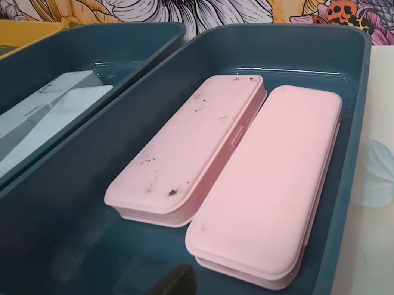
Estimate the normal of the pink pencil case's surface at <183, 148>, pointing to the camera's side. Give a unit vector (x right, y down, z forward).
[-0.33, -0.70, -0.63]
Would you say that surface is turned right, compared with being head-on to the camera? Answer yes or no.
no
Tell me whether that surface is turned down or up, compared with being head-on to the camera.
up
